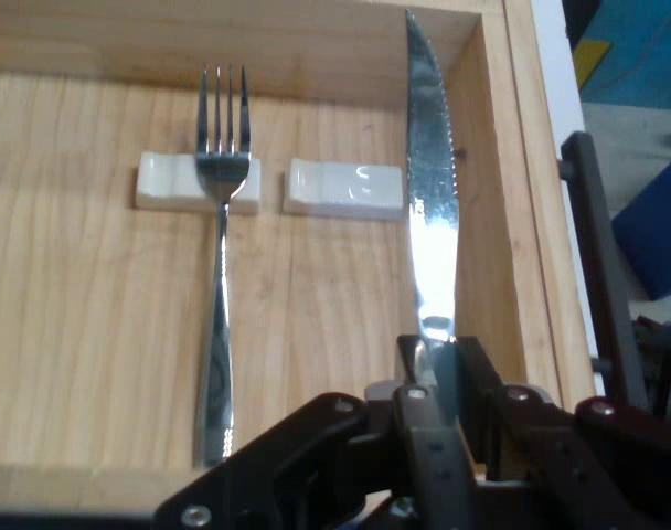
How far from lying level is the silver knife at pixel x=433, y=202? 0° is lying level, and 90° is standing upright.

5 degrees

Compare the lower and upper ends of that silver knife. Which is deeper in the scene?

the upper end

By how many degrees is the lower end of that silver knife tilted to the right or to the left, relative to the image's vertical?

2 degrees to the right

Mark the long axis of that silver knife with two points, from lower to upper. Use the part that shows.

x=442, y=383 and x=426, y=9

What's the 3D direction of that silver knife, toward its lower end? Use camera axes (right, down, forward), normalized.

x=-0.01, y=0.93, z=-0.36

